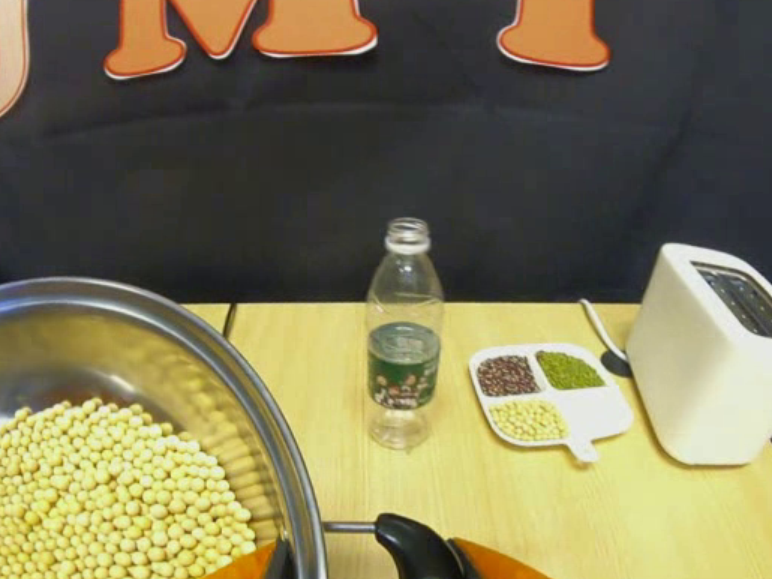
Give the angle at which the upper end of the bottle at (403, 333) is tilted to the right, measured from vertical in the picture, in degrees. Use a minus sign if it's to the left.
2

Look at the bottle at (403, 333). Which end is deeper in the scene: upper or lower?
Lower.

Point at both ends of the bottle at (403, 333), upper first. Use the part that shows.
(407, 218) and (397, 449)

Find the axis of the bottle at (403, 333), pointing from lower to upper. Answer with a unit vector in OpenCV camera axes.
x=0.01, y=-0.94, z=-0.35

